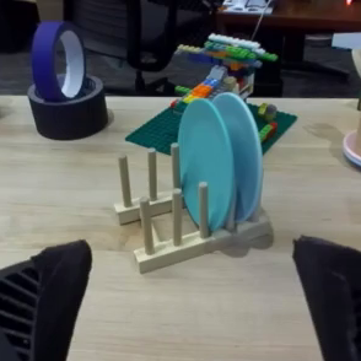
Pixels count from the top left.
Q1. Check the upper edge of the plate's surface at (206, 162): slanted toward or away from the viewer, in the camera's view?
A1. Toward the viewer.

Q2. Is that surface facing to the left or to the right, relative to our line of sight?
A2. To the left.

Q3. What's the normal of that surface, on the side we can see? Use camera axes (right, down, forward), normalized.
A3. x=-0.94, y=0.10, z=-0.33

